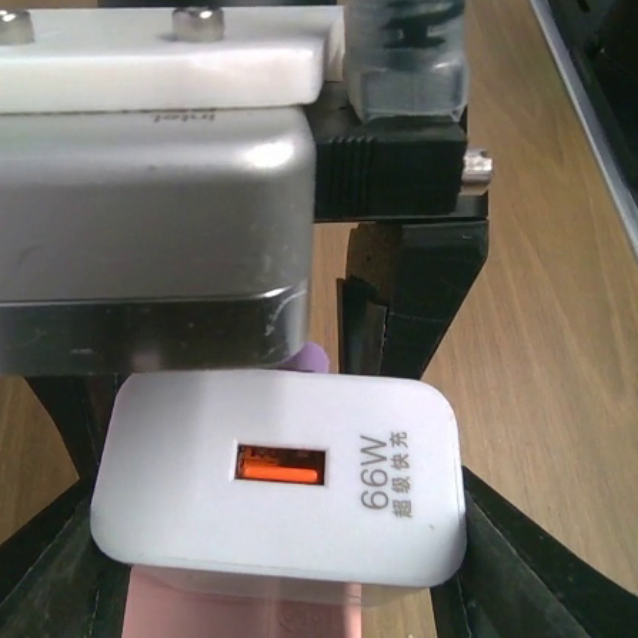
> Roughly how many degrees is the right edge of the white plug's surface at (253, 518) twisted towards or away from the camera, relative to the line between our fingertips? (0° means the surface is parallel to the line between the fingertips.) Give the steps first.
Normal (right, down, forward): x=0.02, y=-0.43, z=-0.90
Line between the fingertips: x=1.00, y=-0.02, z=0.07
Result: 2 degrees towards
